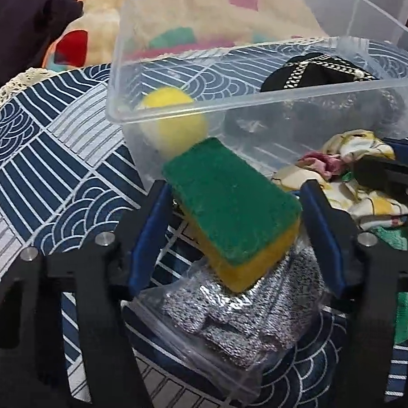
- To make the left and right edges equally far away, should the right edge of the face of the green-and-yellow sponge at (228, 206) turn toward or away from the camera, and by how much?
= Turn it away from the camera by 7 degrees
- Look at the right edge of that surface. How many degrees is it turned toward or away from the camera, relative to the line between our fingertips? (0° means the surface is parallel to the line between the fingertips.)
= Toward by 6 degrees
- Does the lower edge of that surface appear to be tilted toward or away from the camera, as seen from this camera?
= Toward
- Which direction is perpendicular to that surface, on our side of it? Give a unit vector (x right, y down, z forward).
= x=-0.18, y=-0.51, z=-0.84
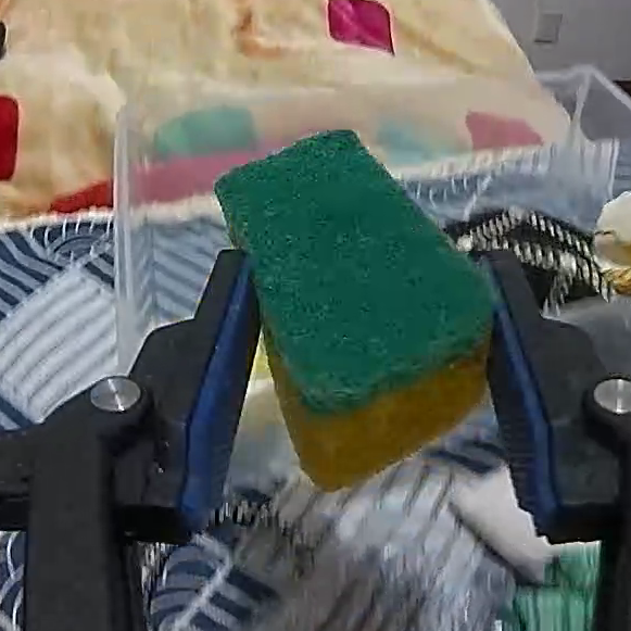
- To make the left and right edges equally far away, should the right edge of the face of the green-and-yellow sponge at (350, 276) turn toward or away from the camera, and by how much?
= Turn it away from the camera by 5 degrees
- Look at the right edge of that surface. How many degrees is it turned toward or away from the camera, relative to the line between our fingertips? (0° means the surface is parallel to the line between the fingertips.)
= Toward by 4 degrees
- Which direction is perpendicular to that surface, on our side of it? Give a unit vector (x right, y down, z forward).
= x=-0.10, y=-0.61, z=-0.78
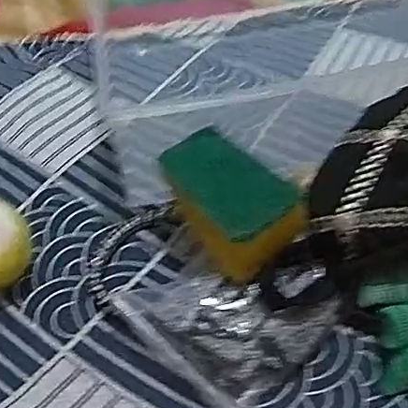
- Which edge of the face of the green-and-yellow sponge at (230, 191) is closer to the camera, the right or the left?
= Right
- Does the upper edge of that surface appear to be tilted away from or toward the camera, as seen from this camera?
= Away
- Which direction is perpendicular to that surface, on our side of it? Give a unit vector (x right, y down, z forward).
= x=-0.14, y=-0.65, z=-0.75
